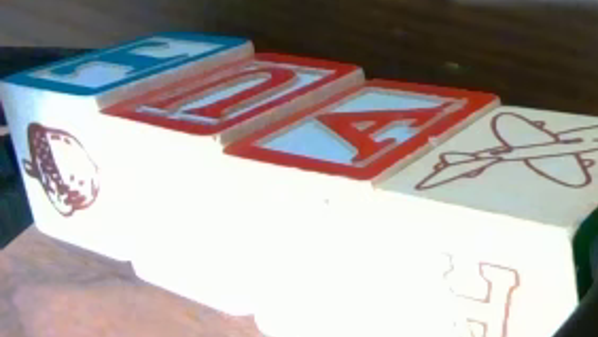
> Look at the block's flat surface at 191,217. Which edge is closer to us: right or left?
Right
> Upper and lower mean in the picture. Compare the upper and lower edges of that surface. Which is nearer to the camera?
Upper
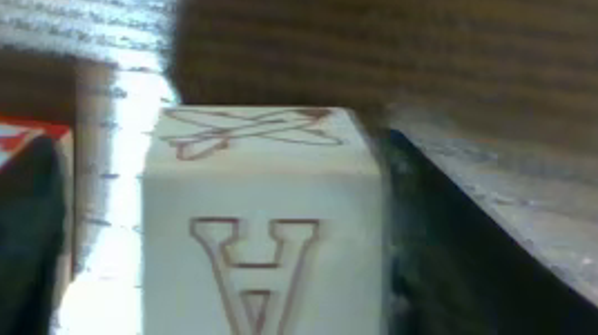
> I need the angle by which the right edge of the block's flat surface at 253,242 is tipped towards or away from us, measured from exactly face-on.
3 deg away
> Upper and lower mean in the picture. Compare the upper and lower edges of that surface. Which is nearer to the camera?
Upper
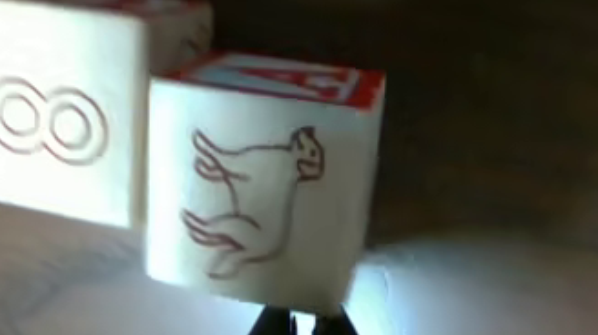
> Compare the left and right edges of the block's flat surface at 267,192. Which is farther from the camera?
Left
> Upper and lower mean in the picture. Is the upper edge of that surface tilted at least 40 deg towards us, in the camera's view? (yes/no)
No
